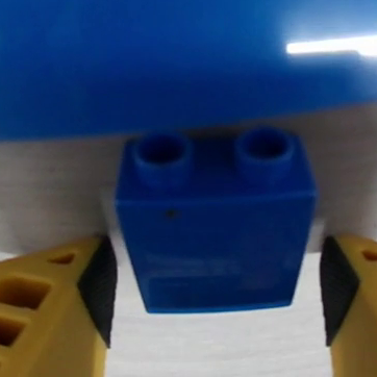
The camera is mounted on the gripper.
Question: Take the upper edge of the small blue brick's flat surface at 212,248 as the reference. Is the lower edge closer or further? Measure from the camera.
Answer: further

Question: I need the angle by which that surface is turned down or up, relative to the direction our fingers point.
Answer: 1° down

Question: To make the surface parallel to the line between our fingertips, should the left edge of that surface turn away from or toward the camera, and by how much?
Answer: turn it 1° away from the camera

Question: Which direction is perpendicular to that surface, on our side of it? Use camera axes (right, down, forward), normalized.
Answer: x=-0.01, y=0.71, z=-0.70

